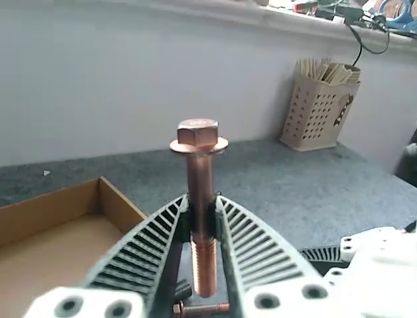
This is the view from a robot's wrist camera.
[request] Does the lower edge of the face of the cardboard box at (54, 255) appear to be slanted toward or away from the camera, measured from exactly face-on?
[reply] toward
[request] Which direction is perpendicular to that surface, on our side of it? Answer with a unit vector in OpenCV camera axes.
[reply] (0.19, -0.86, -0.48)
